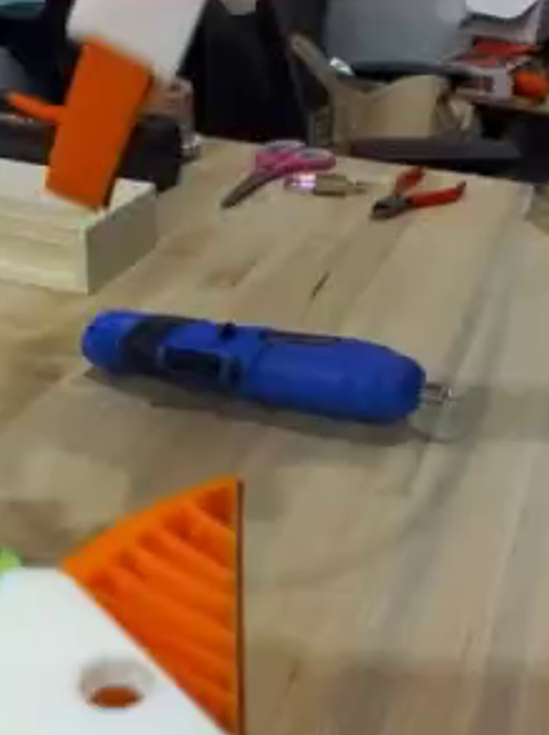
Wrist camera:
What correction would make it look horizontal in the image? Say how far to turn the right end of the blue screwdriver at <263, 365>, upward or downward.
Turn it 10° up
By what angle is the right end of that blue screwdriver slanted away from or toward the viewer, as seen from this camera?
17° toward
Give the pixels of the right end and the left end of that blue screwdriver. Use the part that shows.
<444, 397> and <84, 333>
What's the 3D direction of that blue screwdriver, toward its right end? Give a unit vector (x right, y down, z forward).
(0.95, 0.17, -0.27)
